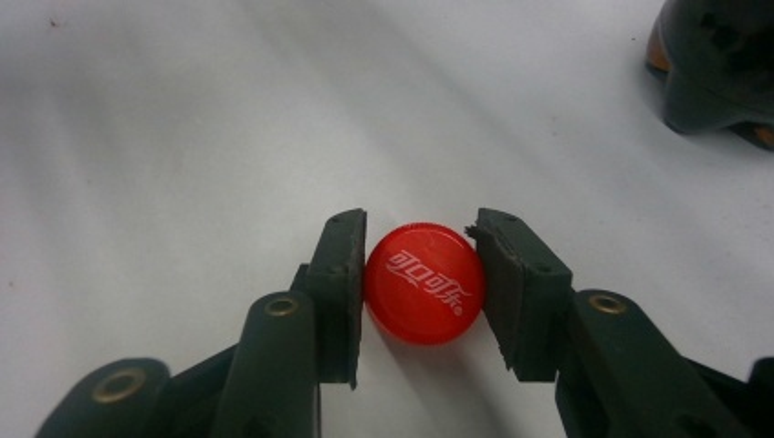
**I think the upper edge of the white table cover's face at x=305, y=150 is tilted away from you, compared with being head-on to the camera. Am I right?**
yes

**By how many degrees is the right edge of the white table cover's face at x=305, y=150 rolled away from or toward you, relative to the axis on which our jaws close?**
7 degrees toward

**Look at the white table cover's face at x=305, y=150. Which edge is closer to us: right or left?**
right

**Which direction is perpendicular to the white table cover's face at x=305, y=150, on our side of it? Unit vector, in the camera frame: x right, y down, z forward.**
[-0.12, -0.39, -0.91]

